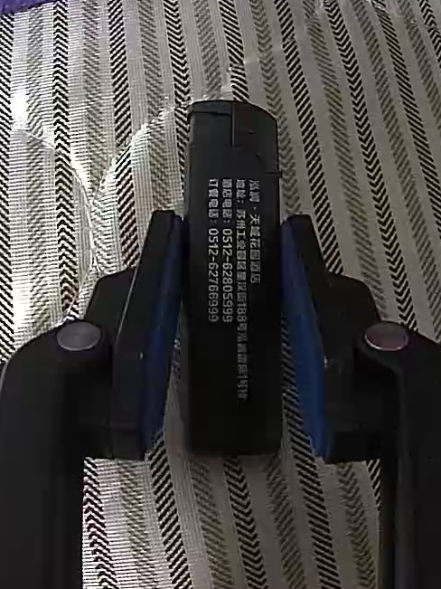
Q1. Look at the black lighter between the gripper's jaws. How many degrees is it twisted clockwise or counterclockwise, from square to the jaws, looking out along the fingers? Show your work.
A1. Ends: upper (232, 99); lower (235, 456)
Axis, lower to upper (right, down, forward): [0.00, -1.00, -0.01]
Fingers: [0.00, -0.59, 0.80]
Result: counterclockwise by 1 degree

